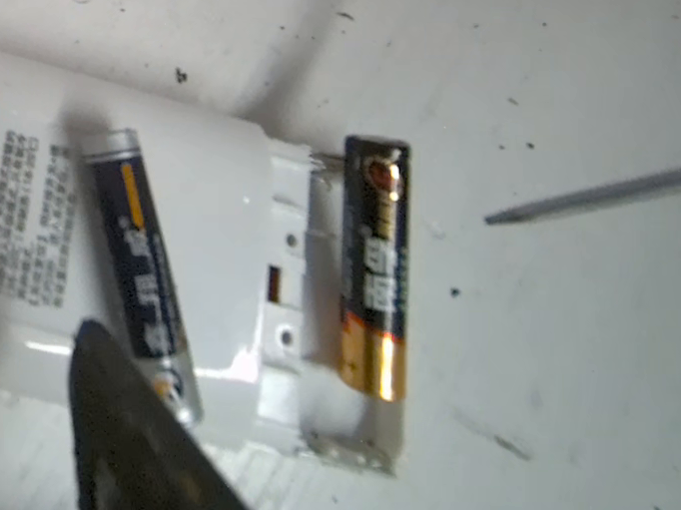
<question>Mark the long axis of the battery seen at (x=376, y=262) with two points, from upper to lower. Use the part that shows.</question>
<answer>(x=380, y=138) and (x=370, y=396)</answer>
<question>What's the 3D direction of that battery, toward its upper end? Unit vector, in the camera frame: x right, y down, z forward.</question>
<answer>x=0.14, y=-0.99, z=0.03</answer>
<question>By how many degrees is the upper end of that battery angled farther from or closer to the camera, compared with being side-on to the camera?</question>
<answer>Farther by 2 degrees.</answer>
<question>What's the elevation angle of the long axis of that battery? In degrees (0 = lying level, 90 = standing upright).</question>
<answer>3 degrees.</answer>
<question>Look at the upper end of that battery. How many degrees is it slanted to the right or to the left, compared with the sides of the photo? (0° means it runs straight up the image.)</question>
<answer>Right by 2 degrees.</answer>
